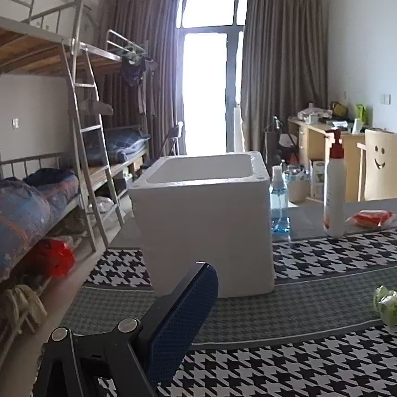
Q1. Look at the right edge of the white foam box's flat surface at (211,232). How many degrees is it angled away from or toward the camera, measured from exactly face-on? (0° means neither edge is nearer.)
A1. 5 degrees toward

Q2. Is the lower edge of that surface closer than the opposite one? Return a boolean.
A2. false

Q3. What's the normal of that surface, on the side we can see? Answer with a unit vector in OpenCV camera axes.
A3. (-0.12, 0.34, -0.93)

